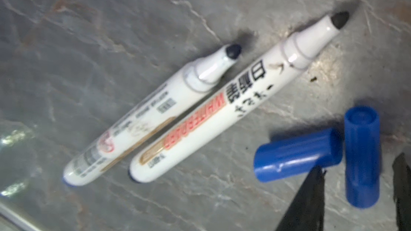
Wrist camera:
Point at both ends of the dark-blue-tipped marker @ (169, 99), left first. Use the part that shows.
(66, 183) and (239, 43)
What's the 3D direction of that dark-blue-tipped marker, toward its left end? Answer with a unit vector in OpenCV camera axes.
x=-0.53, y=0.39, z=0.75
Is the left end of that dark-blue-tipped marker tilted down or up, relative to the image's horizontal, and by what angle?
39° down.
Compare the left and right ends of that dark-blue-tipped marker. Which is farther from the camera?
Left.
